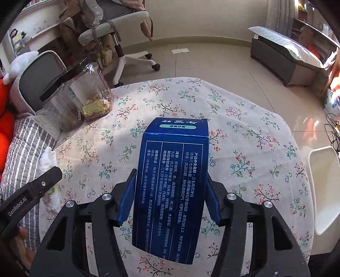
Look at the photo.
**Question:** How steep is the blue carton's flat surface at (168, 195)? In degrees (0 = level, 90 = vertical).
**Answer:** 18°.

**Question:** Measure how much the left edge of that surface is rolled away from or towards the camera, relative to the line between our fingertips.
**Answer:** Away by 9°.

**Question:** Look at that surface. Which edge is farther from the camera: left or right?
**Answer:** Left.

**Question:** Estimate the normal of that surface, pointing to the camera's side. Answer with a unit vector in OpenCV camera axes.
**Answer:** (-0.16, -0.25, -0.95)

